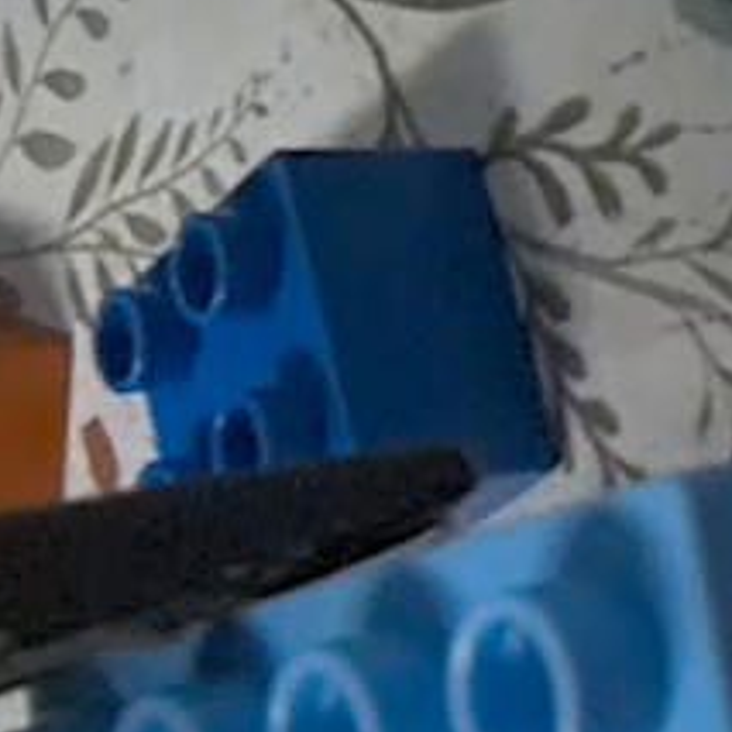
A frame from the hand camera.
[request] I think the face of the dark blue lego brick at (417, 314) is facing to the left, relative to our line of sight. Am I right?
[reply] no
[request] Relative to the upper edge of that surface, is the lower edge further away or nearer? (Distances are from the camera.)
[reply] nearer
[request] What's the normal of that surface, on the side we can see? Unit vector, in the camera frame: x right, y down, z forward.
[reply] (0.42, -0.33, -0.85)
